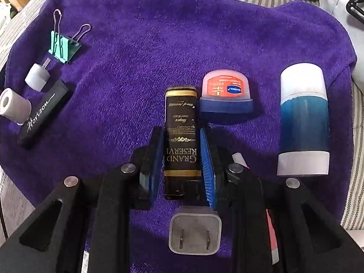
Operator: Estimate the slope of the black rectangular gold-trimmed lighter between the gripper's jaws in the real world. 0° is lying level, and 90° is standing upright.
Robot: 0 deg
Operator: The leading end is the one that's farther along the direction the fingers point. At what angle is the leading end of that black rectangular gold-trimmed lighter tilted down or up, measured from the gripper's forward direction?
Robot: up by 48 deg
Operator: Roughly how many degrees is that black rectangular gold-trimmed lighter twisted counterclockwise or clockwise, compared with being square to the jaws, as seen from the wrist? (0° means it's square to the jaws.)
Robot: counterclockwise by 4 deg
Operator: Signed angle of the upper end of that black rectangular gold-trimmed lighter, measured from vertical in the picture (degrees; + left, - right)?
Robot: 3
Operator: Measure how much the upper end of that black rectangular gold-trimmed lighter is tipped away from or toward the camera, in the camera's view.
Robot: away from the camera by 10 deg
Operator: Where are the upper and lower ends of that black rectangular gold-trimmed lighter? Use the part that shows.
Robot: (x=179, y=86) and (x=184, y=199)
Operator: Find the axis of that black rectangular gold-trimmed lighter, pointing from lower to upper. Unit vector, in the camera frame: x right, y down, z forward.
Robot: (-0.05, -0.98, 0.20)
